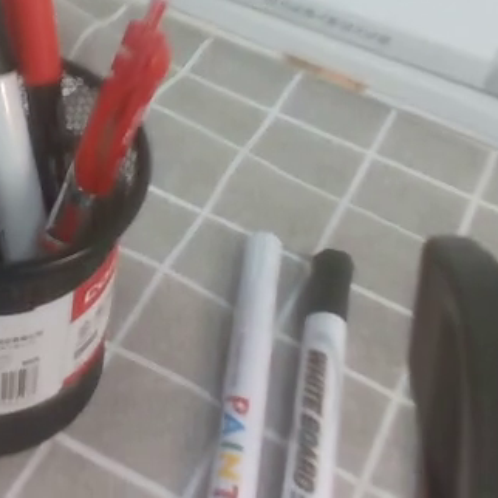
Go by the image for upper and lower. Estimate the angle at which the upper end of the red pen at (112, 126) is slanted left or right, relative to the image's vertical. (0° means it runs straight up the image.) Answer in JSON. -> {"direction": "right", "degrees": 25}
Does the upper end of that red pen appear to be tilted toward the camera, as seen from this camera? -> Yes.
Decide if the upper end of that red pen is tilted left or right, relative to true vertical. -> Right.
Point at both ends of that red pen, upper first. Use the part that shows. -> (168, 2) and (55, 251)
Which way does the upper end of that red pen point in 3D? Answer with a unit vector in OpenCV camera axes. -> x=0.44, y=-0.84, z=-0.32
